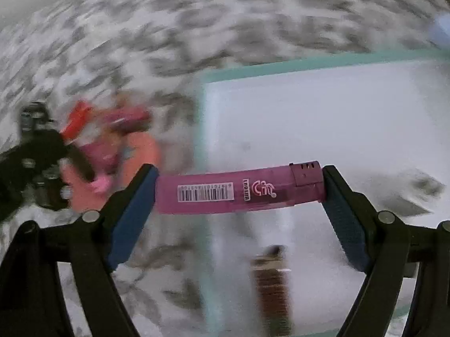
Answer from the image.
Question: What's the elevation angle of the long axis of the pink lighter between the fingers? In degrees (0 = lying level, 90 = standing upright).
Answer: 3°.

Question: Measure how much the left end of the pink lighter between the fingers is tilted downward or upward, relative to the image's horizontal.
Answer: Down by 6°.

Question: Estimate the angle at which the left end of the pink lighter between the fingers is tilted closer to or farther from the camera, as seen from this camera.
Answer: Farther by 4°.

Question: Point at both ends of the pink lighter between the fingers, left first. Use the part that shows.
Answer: (154, 196) and (323, 179)

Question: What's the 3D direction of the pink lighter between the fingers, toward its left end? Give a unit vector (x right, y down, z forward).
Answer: x=-0.99, y=0.10, z=0.11

